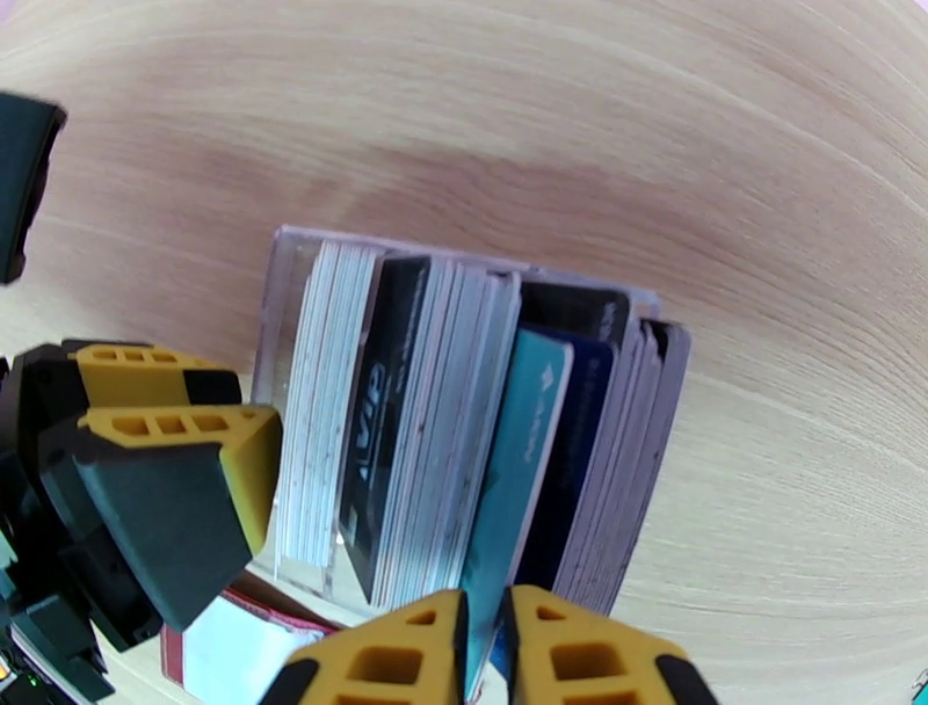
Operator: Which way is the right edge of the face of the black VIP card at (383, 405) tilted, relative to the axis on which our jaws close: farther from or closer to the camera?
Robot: Closer.
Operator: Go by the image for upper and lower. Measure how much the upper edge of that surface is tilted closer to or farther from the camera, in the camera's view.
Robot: 3 degrees farther.
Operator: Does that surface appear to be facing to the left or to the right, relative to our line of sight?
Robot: Left.
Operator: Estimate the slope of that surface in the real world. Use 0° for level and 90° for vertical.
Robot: 46 degrees.
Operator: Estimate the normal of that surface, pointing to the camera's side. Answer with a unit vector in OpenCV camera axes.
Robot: x=-0.75, y=-0.10, z=-0.65
